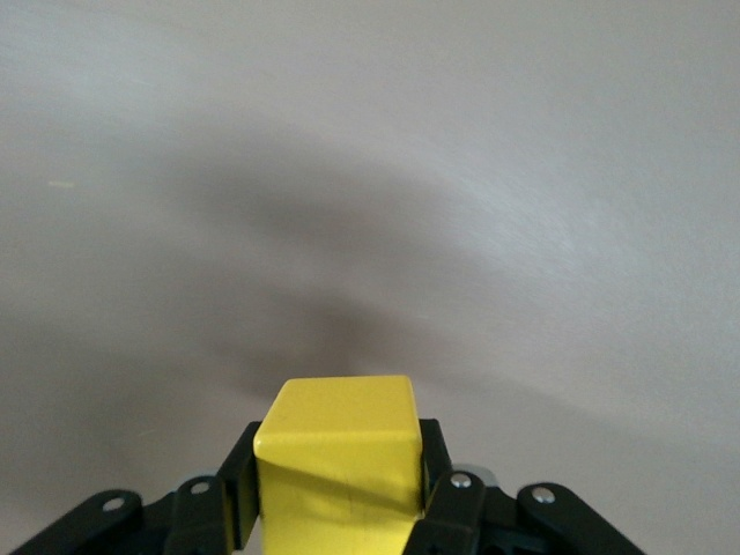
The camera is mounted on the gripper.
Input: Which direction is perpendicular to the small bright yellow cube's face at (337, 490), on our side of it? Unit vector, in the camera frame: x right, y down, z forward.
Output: [-0.01, 0.13, -0.99]
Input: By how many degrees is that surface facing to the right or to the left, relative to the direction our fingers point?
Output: left by 1 degree
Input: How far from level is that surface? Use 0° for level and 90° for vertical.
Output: 5 degrees
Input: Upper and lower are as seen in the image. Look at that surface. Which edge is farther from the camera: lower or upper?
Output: lower
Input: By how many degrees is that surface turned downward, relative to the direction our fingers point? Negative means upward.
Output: 1
